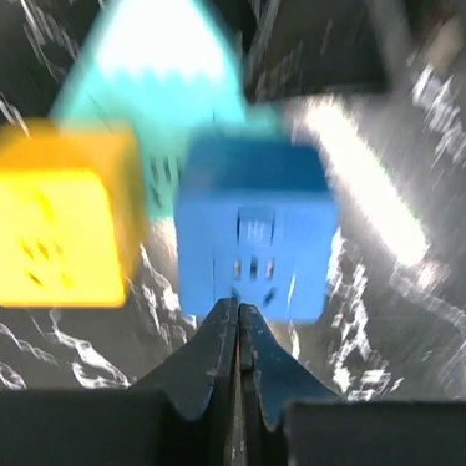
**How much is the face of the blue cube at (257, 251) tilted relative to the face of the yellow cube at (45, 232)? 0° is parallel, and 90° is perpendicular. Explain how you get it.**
Normal (right, down, forward): x=-0.09, y=0.38, z=-0.92
Other normal: x=0.00, y=0.40, z=-0.91
Result: 5 deg

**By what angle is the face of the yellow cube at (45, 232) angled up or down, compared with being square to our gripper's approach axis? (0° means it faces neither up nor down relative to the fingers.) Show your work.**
Normal (right, down, forward): x=0.00, y=0.40, z=-0.91
Fingers: x=0.02, y=-0.74, z=0.68
Result: 24 deg up

